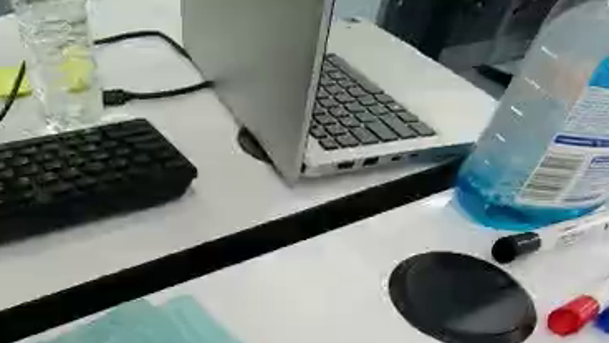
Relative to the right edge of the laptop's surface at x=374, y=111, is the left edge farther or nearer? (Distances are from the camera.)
nearer
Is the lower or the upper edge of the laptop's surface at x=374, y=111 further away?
upper
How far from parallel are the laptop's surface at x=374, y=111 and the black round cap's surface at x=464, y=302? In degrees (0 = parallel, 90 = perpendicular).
2°
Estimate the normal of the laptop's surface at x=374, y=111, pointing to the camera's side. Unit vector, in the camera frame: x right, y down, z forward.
(0.20, -0.87, -0.45)
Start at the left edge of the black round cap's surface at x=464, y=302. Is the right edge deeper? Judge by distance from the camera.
yes
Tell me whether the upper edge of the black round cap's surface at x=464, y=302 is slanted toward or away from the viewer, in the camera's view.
away
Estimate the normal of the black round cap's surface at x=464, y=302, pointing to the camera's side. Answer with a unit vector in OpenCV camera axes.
(0.17, -0.86, -0.48)
